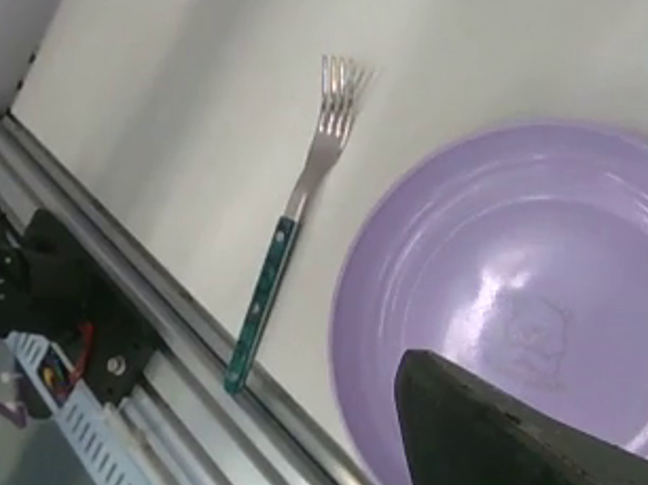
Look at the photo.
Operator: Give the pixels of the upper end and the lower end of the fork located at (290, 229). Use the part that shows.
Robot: (356, 61) and (225, 393)
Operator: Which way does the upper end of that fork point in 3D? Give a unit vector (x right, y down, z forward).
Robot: (0.37, -0.93, -0.02)
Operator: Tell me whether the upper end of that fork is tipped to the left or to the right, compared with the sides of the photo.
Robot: Right.
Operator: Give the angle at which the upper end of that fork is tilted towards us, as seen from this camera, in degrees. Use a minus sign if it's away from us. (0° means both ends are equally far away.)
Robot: 1
